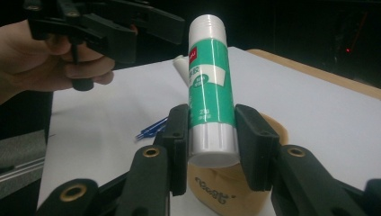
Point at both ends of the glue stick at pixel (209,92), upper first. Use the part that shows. (206,14) and (212,167)
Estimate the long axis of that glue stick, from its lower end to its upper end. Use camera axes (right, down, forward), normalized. x=0.02, y=-0.88, z=0.48
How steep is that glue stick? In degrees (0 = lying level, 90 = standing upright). 28 degrees.
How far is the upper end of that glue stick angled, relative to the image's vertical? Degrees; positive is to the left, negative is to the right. 2
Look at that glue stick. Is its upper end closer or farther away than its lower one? Farther away.
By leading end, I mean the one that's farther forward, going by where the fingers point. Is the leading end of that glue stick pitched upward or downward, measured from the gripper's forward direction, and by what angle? 43 degrees up.
